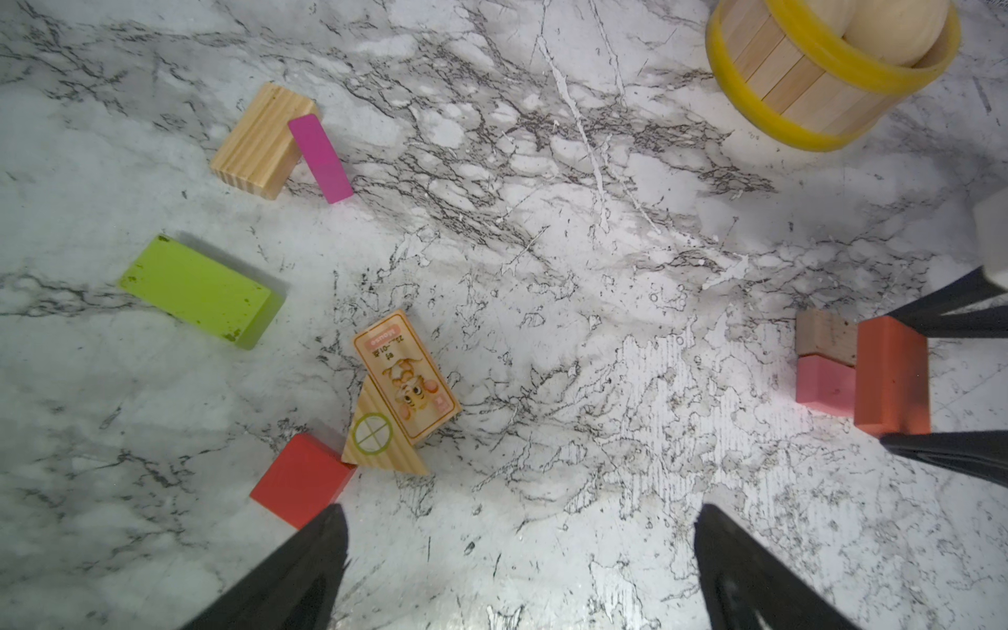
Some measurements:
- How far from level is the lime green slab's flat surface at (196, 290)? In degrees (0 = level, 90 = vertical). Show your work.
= Normal (right, down, forward): (0.15, -0.26, -0.95)
Up: (0.14, -0.27, -0.95)
Result: 1 degree
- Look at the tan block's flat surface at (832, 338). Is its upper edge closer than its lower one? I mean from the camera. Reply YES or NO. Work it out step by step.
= Normal (right, down, forward): (0.14, -0.28, -0.95)
Result: NO
